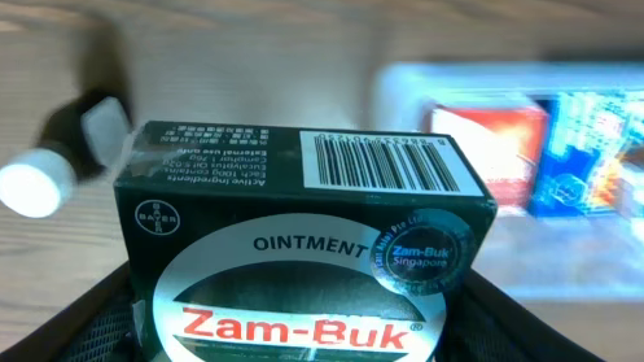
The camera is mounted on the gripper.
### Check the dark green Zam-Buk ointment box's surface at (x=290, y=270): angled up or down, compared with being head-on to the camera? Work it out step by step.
Normal (right, down, forward): x=0.06, y=0.54, z=-0.84
Result: Down.

